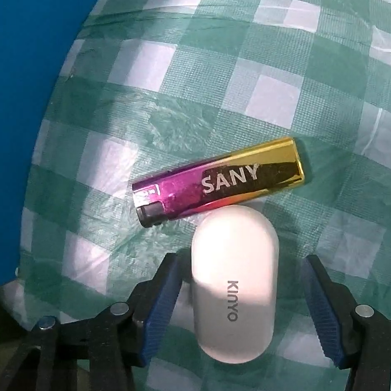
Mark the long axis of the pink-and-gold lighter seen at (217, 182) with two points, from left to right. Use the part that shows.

(135, 207) and (300, 158)

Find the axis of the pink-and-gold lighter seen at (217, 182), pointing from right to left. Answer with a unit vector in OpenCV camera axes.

(-0.94, 0.27, 0.20)

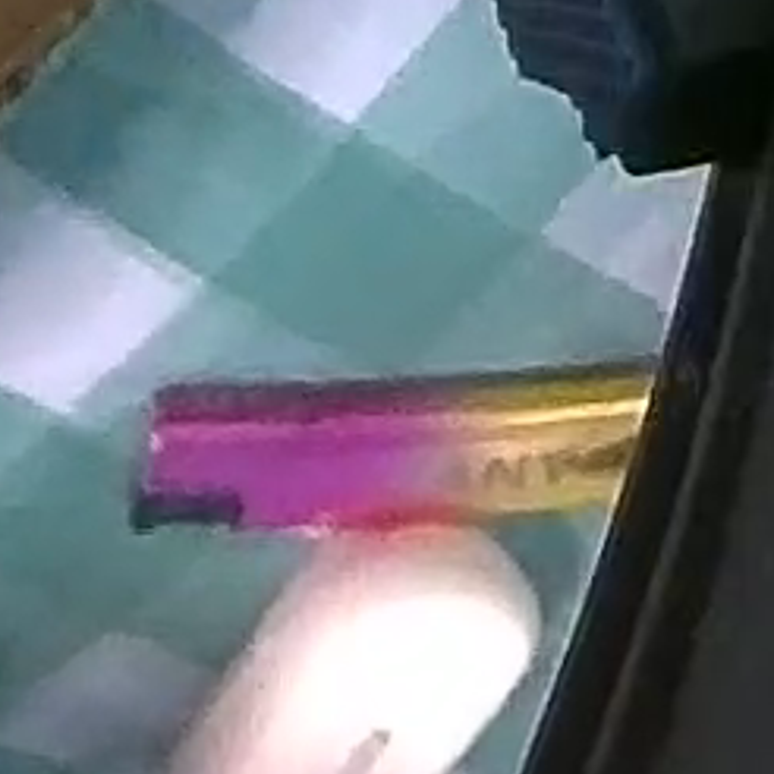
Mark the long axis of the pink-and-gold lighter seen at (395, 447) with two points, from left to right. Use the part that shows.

(135, 459) and (654, 416)

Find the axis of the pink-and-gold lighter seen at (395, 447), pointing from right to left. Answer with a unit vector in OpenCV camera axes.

(-0.97, 0.04, -0.26)

